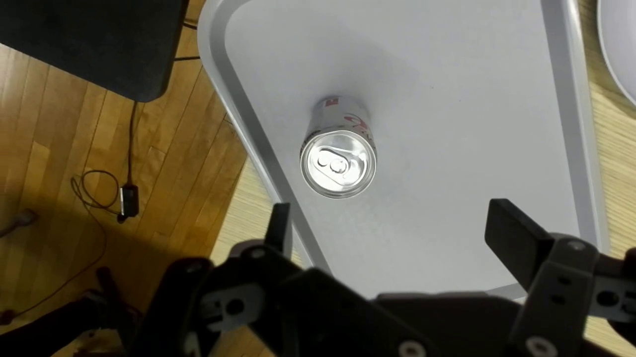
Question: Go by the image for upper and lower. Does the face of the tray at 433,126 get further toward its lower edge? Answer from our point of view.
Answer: Yes

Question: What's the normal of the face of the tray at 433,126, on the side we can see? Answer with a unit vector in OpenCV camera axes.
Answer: x=-0.09, y=0.41, z=-0.91

